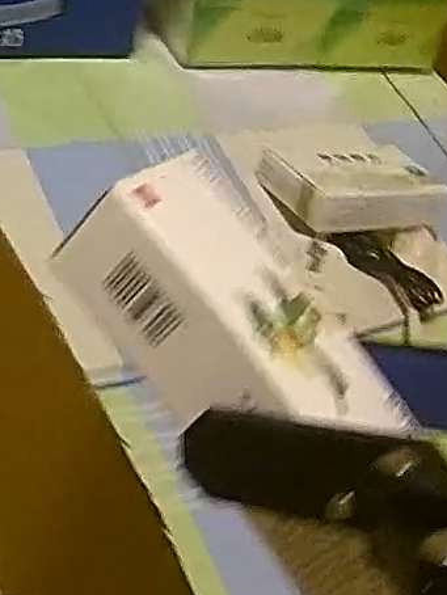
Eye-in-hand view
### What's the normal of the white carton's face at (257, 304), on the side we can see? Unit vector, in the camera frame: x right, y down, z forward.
[0.62, -0.55, -0.56]

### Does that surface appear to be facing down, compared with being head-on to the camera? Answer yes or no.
No.

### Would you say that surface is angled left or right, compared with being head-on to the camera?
Right.

